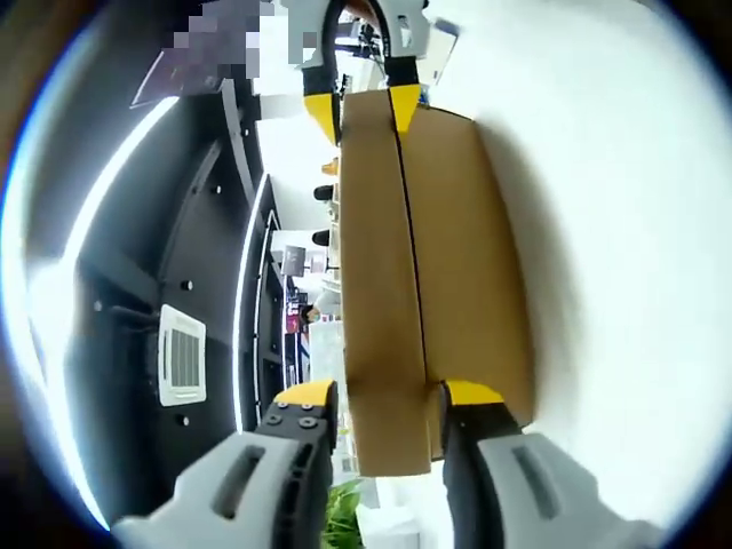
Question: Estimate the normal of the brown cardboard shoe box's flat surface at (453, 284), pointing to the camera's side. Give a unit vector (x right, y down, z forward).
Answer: (0.20, -0.27, -0.94)

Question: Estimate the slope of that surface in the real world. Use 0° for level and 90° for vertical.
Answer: 87 degrees

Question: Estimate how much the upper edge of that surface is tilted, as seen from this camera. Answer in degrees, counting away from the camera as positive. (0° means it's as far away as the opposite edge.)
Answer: 16

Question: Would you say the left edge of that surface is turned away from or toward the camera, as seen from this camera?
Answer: toward

